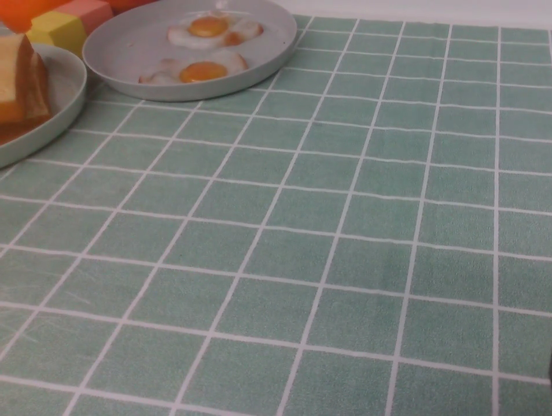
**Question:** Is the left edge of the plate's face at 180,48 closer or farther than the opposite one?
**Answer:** farther

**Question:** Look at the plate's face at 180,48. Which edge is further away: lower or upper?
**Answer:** upper

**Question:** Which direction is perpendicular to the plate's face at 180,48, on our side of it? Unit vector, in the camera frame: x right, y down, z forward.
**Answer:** (-0.17, -0.76, -0.63)

